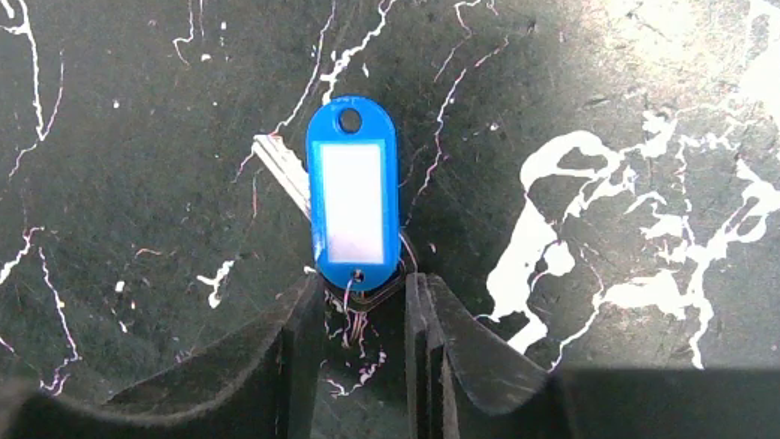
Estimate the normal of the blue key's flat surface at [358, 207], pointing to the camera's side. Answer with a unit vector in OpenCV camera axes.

(-0.09, 0.35, -0.93)

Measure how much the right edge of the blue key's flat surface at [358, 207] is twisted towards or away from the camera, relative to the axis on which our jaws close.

Towards by 6 deg.

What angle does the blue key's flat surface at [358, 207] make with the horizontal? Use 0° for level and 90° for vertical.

8 deg.

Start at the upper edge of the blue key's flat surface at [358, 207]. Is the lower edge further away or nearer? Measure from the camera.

Further away.

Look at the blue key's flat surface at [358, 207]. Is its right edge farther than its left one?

No.

